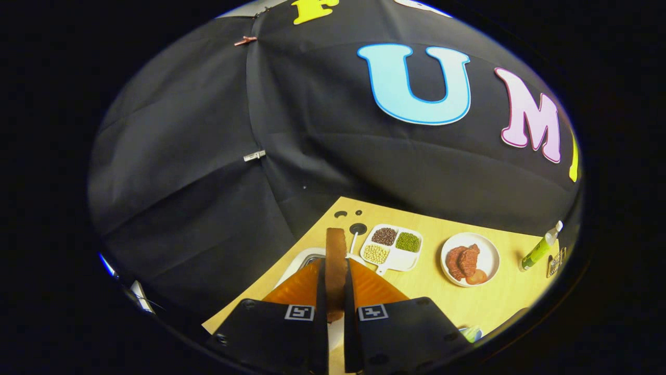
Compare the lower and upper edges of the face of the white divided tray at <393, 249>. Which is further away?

The upper edge.

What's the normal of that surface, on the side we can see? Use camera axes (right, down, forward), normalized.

(-0.12, -0.85, -0.52)

